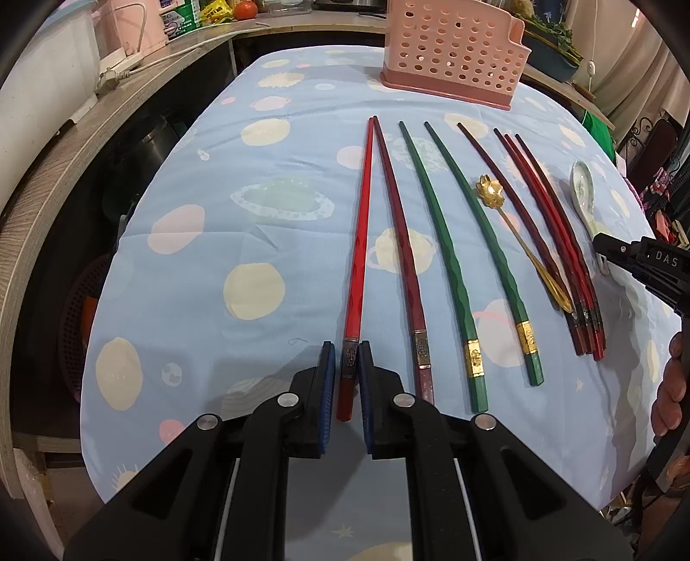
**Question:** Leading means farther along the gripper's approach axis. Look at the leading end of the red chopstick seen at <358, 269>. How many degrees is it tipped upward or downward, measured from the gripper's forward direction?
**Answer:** upward by 49 degrees

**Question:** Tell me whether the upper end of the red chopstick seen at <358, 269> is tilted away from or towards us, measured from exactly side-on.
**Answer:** away from us

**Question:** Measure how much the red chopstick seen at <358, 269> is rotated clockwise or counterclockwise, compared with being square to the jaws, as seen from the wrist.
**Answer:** clockwise by 8 degrees

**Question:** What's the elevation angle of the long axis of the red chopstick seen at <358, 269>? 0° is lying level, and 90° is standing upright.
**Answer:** 0 degrees

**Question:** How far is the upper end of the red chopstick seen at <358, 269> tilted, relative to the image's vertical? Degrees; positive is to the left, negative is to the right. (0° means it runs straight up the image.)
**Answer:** -6

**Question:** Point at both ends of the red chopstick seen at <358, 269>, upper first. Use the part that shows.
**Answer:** <371, 118> and <342, 421>

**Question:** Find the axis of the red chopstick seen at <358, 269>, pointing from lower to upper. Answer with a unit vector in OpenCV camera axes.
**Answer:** x=0.11, y=-0.90, z=0.43

